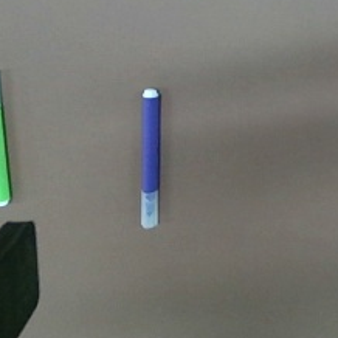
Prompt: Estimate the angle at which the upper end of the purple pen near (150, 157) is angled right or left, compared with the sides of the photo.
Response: Right by 1 degree.

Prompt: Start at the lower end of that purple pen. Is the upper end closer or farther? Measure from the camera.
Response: Closer.

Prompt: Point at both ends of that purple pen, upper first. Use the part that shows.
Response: (152, 89) and (149, 228)

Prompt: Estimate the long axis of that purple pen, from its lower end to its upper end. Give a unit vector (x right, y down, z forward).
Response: [0.01, -0.91, -0.41]

